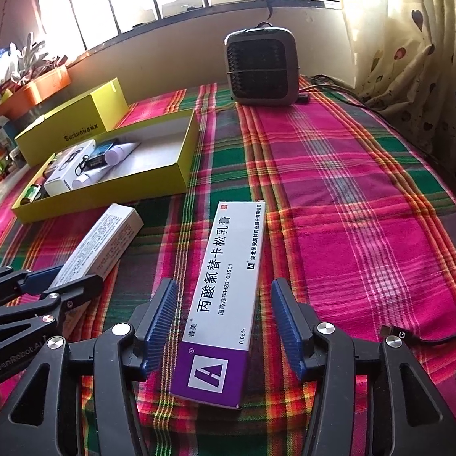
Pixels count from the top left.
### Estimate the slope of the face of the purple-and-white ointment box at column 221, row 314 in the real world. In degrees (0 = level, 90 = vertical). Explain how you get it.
Normal (right, down, forward): x=-0.19, y=-0.65, z=-0.74
Up: x=-0.17, y=-0.65, z=-0.74
Result: 1°.

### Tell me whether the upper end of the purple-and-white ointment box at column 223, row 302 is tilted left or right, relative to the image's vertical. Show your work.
Ends: upper column 242, row 197; lower column 202, row 404
Result: Right.

